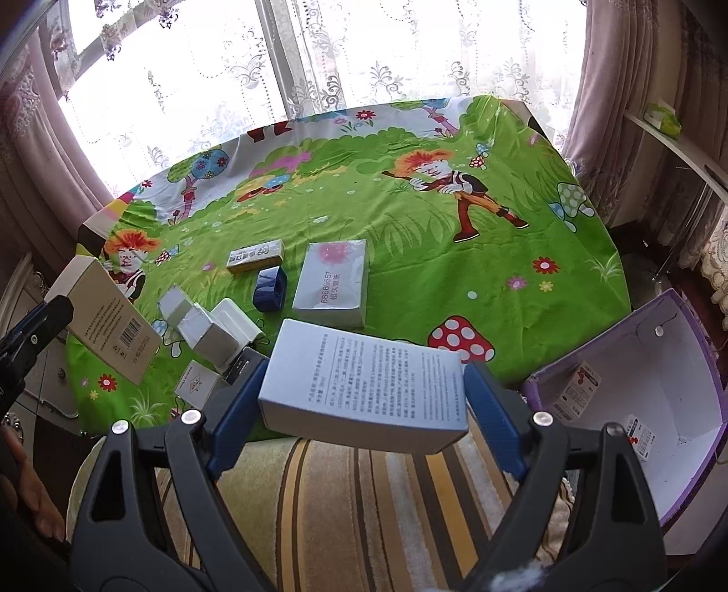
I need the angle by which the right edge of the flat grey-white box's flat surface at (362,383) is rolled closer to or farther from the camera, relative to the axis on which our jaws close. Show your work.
Normal (right, down, forward): x=0.18, y=-0.72, z=-0.66
Line between the fingertips: x=1.00, y=0.00, z=-0.01
Result: 11° farther from the camera

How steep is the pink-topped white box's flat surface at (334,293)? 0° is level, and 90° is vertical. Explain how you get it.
Normal (right, down, forward): x=-0.15, y=-0.56, z=-0.82
Up: x=-0.15, y=-0.59, z=-0.80
Result: 2°

